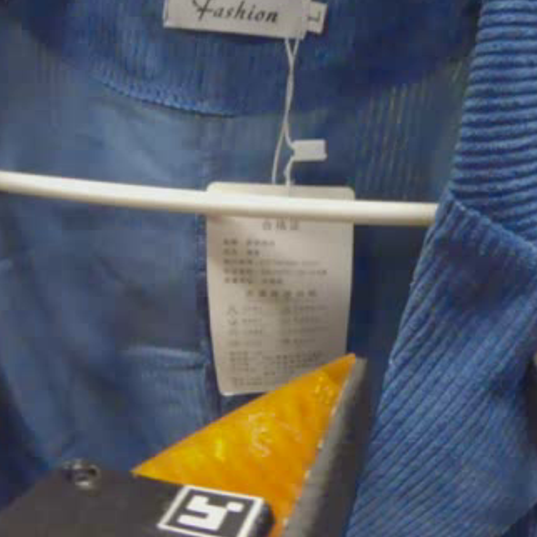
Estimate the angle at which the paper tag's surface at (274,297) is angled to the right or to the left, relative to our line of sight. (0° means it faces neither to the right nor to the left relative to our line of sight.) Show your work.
Normal (right, down, forward): [-0.07, 0.39, -0.92]
Result: to the left by 4 degrees
